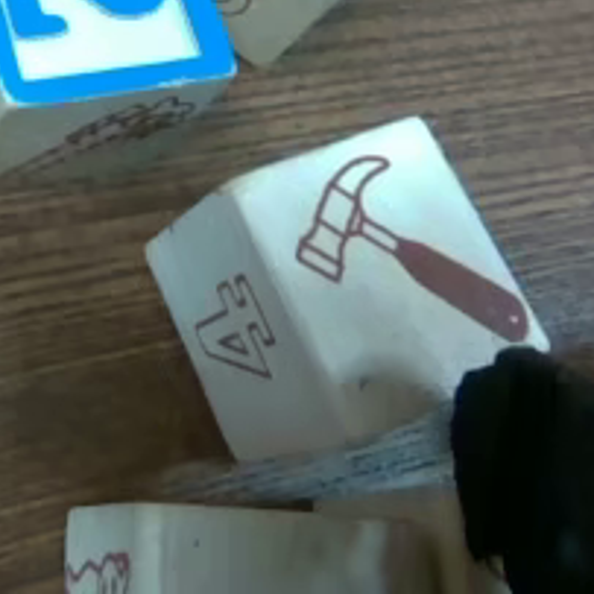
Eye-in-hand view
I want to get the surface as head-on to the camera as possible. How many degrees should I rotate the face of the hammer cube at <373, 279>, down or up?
turn it down by 17 degrees
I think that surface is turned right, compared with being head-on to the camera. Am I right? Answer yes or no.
yes
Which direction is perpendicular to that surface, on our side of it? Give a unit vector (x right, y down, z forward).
[0.43, -0.24, -0.87]
